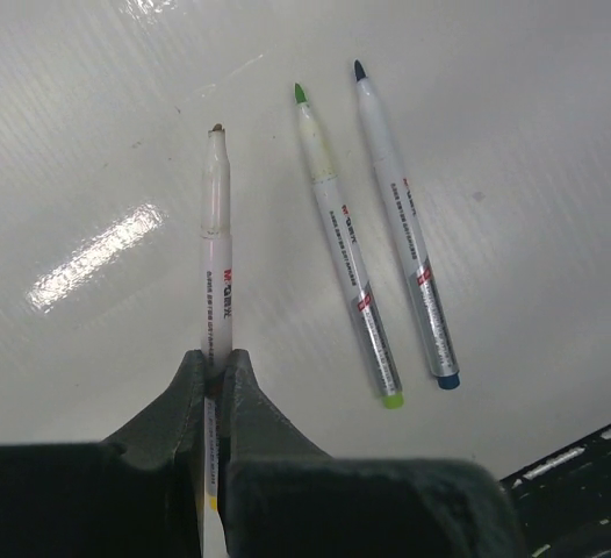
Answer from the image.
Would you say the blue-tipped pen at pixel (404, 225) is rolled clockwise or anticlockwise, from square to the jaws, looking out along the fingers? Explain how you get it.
Ends: upper (356, 60); lower (451, 389)
Axis, lower to upper (right, down, forward): [-0.32, -0.92, -0.24]
Fingers: [-0.10, -0.73, 0.67]
Result: Anticlockwise.
